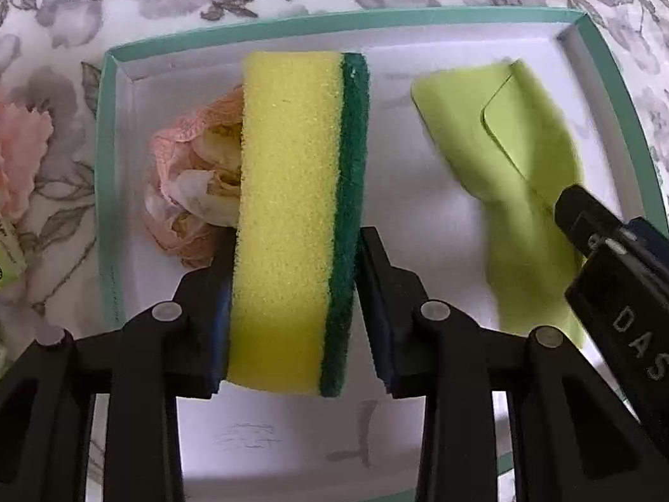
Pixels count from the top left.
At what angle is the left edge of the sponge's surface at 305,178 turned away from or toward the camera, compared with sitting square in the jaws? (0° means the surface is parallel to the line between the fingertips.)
away from the camera by 5 deg
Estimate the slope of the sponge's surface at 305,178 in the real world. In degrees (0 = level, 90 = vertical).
19 deg
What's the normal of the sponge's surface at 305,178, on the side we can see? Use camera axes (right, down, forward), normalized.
[0.02, 0.24, -0.97]
